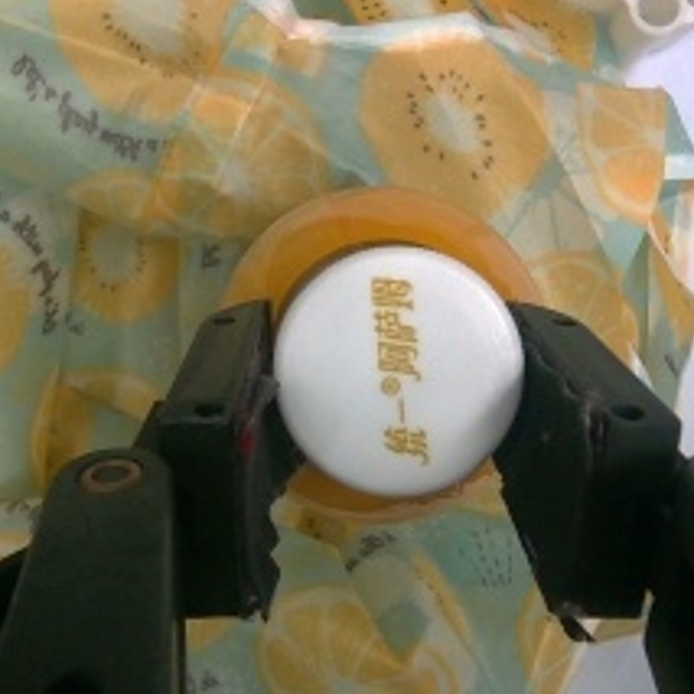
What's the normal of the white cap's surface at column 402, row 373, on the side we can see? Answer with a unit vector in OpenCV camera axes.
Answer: x=-0.03, y=0.09, z=-1.00
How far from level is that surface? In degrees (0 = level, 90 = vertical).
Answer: 4 degrees
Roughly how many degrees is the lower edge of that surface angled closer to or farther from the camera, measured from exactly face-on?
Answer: farther from the camera by 7 degrees
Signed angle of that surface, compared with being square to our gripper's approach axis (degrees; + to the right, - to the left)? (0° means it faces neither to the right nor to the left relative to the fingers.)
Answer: -4
